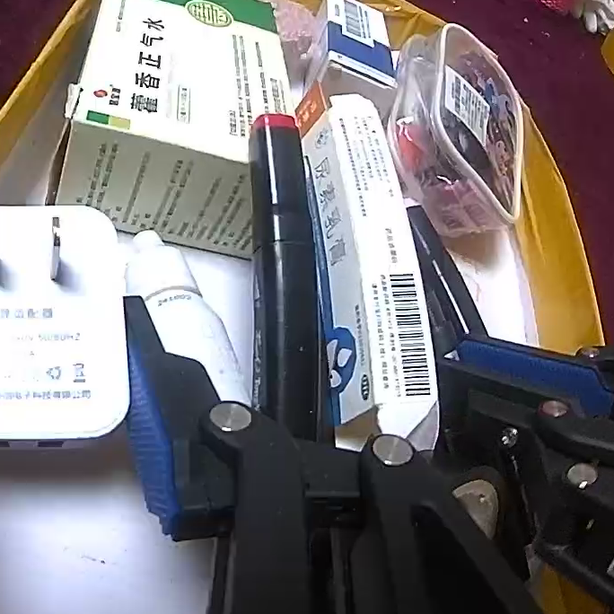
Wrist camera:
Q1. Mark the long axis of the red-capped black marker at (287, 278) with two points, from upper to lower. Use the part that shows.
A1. (269, 113) and (290, 444)

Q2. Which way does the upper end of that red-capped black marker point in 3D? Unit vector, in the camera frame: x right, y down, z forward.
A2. (-0.08, -0.98, 0.19)

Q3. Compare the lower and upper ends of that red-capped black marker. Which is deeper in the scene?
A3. Upper

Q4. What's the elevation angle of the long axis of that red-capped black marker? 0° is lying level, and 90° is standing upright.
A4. 16 degrees

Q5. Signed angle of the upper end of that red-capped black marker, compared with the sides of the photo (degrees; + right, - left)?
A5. -4

